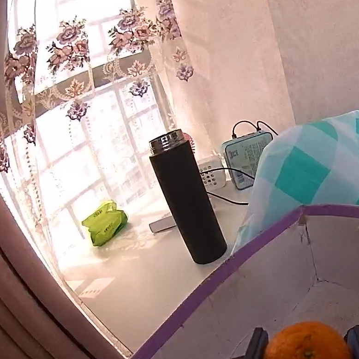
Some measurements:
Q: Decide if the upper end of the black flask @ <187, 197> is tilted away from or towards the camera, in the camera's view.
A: towards the camera
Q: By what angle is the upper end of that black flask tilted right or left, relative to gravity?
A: 3 degrees right
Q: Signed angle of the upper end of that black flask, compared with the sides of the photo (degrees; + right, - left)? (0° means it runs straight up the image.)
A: -20
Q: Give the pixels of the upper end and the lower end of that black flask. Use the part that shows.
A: <165, 133> and <213, 261>
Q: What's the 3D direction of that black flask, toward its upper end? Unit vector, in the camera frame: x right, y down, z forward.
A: [-0.35, -0.91, -0.21]
